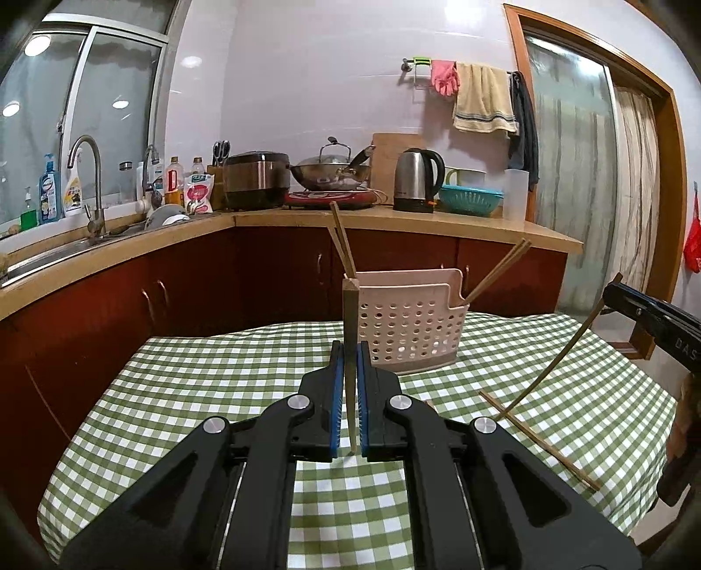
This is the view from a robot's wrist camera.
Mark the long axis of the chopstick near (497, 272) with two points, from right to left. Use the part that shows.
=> (528, 240) and (463, 303)
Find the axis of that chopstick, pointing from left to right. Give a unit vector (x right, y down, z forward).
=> (0.48, -0.64, -0.61)
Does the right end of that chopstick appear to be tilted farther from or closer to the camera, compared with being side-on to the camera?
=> Closer.
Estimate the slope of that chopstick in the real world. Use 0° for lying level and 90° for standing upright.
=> 54 deg.
